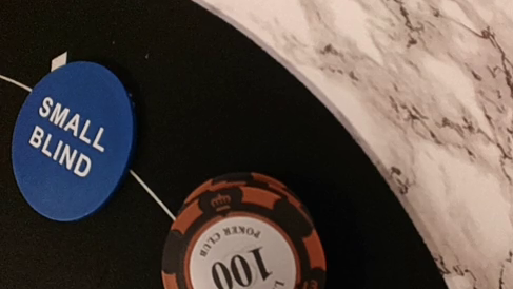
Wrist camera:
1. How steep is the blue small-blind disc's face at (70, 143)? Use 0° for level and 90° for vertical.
1°.
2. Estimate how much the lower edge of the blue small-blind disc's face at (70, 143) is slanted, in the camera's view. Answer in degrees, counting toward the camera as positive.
11
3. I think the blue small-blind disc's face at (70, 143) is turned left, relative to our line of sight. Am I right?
Yep.
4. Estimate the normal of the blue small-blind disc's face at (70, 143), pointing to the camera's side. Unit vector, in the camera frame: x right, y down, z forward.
x=-0.12, y=-0.17, z=-0.98
